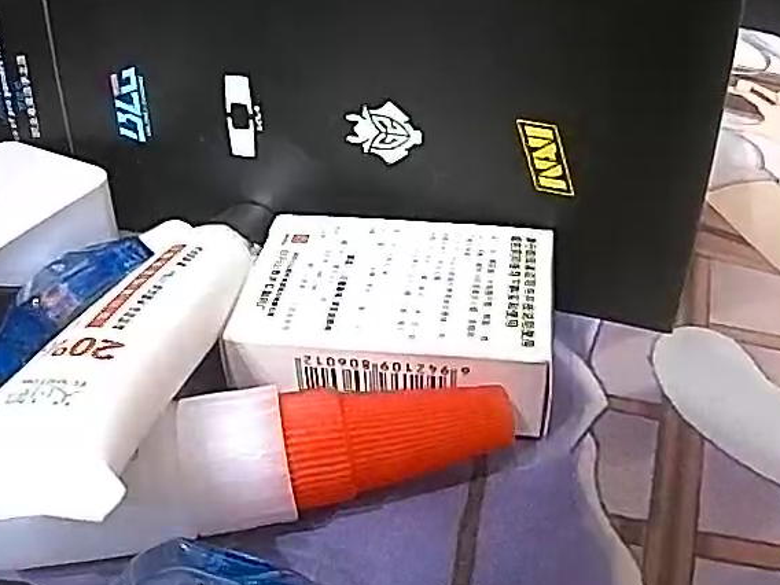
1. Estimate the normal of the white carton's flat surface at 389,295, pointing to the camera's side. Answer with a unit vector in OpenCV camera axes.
[-0.03, -0.81, -0.59]
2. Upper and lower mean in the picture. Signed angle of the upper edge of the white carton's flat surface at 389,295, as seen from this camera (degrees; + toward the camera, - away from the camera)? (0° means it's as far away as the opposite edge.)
-54
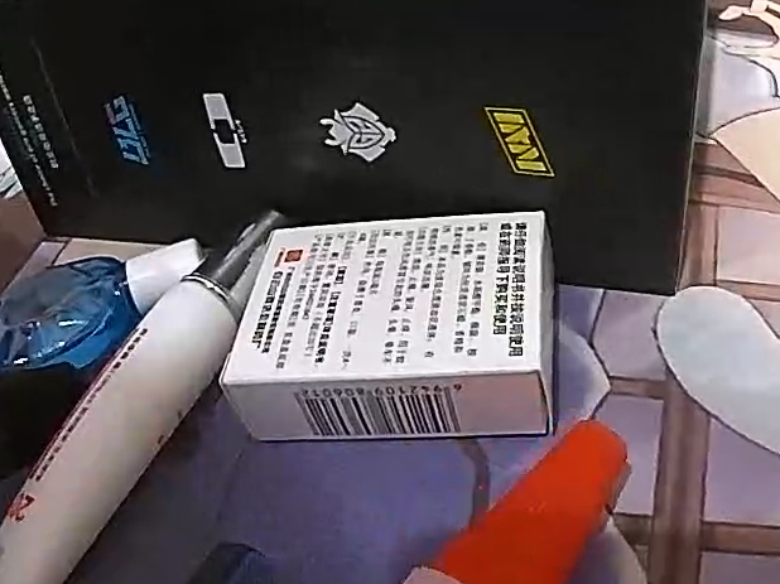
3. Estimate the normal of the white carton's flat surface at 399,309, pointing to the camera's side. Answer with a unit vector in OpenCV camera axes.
[-0.21, -0.71, -0.67]
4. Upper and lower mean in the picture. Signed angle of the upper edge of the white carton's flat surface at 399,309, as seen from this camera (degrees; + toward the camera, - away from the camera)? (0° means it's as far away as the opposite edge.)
-45
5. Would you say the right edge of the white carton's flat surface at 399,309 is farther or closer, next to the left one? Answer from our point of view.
Closer.
